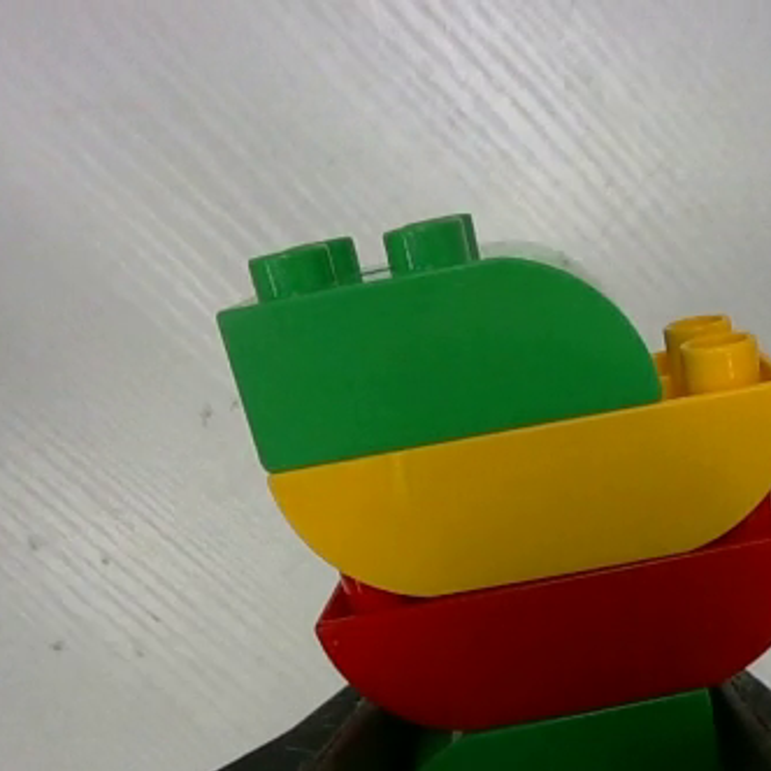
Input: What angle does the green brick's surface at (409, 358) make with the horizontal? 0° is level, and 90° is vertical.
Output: 12°
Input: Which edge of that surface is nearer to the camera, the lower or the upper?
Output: upper
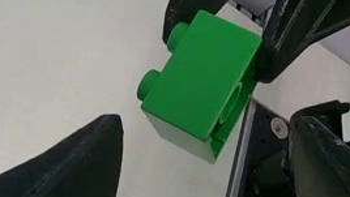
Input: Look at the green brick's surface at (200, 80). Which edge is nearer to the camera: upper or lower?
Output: lower
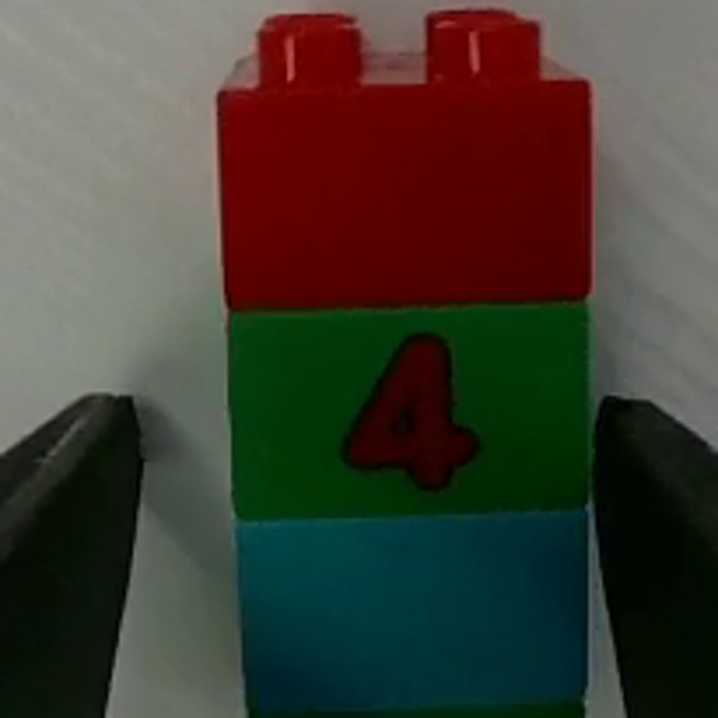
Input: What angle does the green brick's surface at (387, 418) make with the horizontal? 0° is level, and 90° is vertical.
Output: 3°
